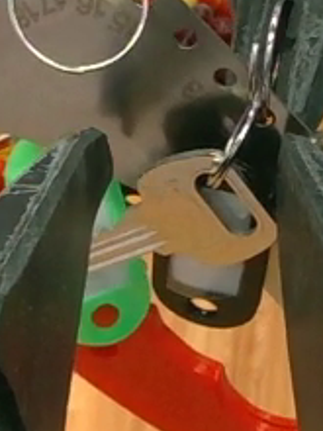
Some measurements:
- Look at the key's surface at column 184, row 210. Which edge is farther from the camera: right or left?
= The left edge
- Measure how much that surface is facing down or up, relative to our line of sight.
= 36 degrees down
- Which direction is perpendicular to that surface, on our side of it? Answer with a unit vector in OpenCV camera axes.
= [-0.25, 0.57, -0.78]
